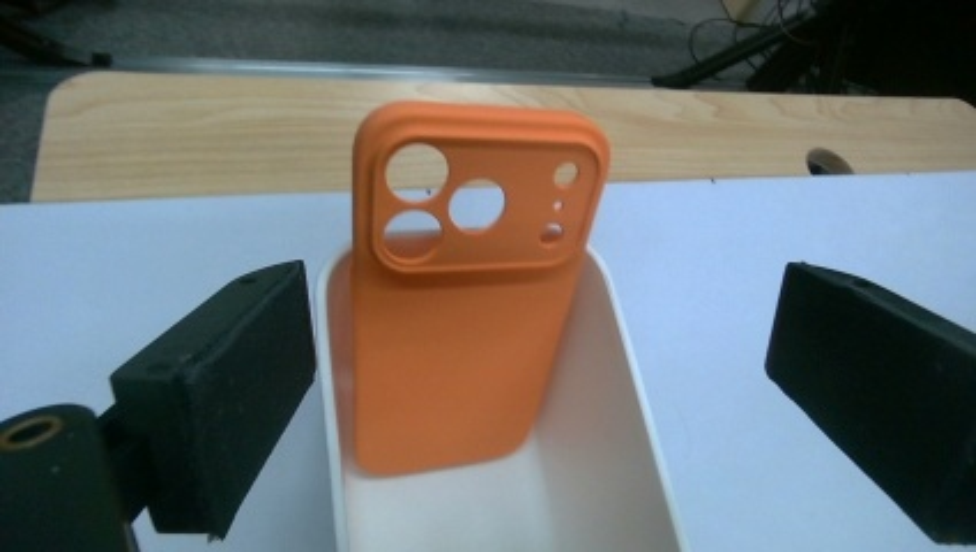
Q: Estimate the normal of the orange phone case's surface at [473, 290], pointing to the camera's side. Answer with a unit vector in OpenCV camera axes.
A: (0.26, 0.59, -0.76)
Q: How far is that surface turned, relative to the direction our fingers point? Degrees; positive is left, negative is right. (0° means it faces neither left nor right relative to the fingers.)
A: -16
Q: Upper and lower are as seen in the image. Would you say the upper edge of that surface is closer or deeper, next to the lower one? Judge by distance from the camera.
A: closer
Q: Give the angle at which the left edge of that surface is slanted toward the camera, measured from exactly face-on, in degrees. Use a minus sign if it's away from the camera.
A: 17
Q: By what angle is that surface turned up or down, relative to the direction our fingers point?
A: down by 20°
